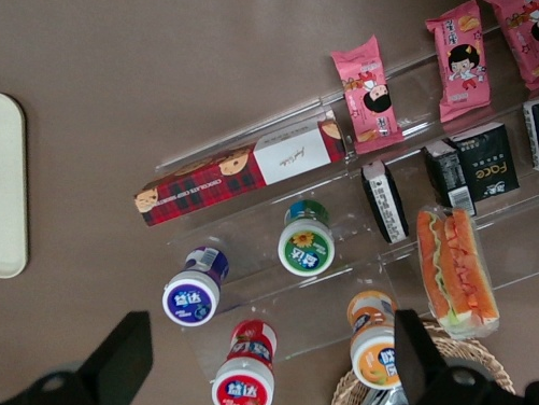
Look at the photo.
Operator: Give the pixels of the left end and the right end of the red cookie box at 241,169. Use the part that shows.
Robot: 137,210 and 339,130
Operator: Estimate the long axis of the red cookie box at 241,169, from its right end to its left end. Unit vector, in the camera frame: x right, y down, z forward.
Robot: [-0.92, 0.35, 0.20]
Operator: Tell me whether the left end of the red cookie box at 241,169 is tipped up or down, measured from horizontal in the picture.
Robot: down
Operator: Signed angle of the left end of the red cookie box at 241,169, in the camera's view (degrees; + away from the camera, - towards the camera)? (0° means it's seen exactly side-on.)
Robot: 14
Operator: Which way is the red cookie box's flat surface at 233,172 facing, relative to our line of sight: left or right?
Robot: left
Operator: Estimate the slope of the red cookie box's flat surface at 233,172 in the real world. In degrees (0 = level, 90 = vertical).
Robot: 1 degree
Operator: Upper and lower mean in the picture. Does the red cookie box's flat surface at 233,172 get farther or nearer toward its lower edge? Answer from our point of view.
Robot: farther
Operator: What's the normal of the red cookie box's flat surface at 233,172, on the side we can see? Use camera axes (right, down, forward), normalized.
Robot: [-0.10, 0.33, -0.94]
